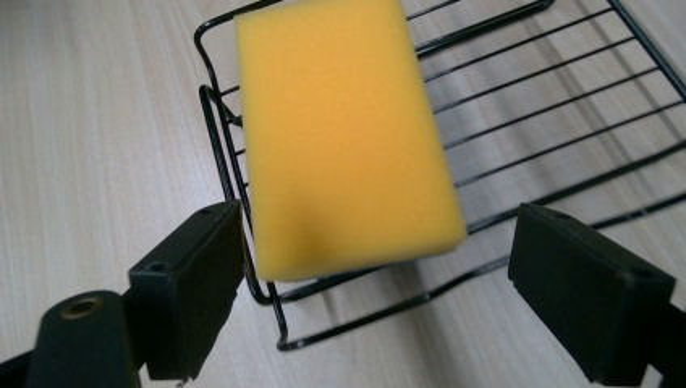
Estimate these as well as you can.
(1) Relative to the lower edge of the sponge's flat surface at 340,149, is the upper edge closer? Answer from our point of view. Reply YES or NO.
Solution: NO
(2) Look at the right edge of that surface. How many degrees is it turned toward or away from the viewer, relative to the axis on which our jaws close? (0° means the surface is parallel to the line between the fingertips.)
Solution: 7 degrees toward
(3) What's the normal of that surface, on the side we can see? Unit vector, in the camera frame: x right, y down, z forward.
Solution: (-0.11, -0.29, -0.95)
